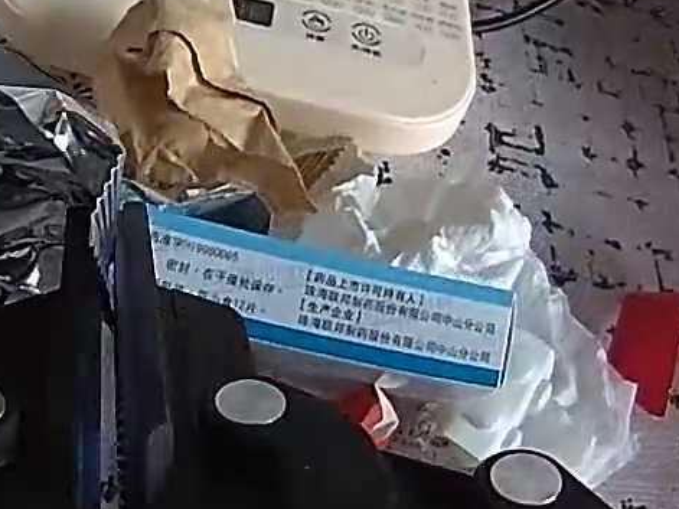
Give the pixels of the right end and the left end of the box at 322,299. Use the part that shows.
512,354 and 133,237
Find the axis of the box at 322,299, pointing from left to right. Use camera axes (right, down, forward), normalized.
x=0.93, y=0.31, z=0.21
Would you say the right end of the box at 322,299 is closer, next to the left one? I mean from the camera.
No
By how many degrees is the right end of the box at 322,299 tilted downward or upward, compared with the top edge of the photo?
Down by 17 deg
